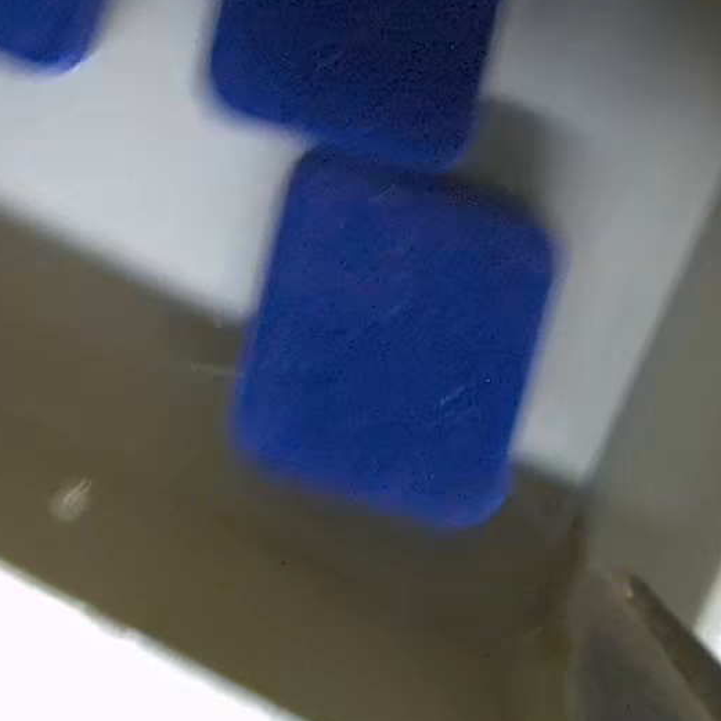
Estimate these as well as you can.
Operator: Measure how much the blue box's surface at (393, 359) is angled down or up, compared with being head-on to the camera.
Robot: 17° down.
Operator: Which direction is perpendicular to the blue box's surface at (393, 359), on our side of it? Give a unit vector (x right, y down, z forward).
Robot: (0.10, 0.28, -0.95)
